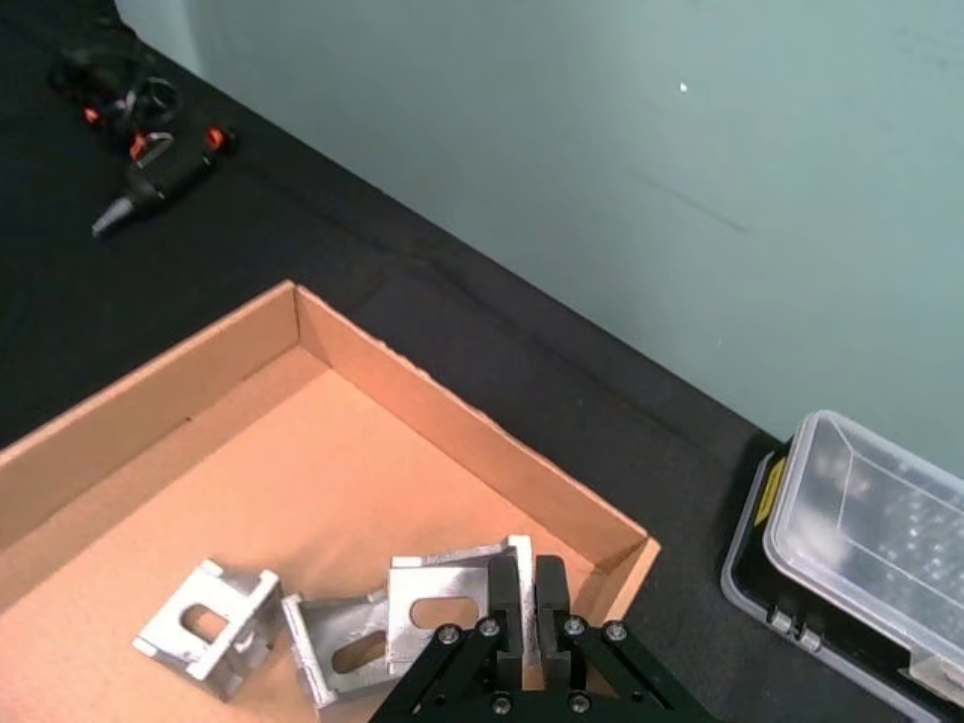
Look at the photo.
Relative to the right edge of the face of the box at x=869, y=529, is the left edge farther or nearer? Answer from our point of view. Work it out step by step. Normal (right, down, forward): (0.19, -0.62, -0.76)
Result: nearer
